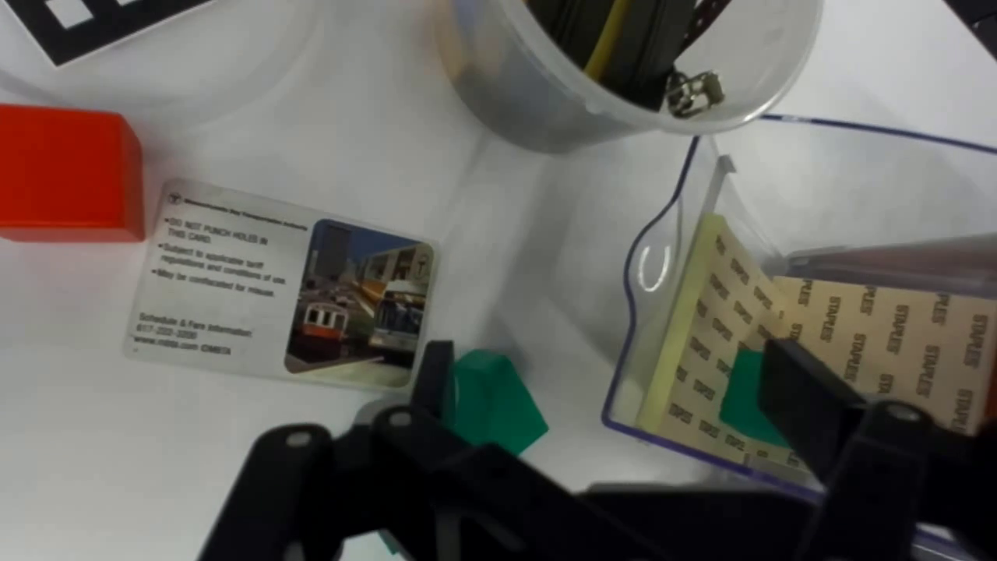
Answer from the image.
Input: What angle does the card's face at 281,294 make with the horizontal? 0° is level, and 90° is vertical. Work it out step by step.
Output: Normal (right, down, forward): [0.40, -0.03, -0.92]
Up: [0.40, -0.03, -0.92]
Result: 0 degrees.
